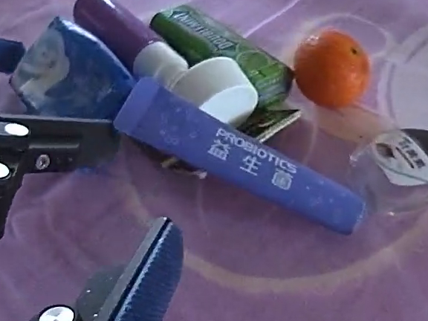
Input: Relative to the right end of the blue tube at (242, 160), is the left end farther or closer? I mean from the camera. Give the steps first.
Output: Ends: left (124, 98); right (362, 219)
Axis, right to left (right, down, forward): (-0.89, -0.45, -0.13)
Result: Closer
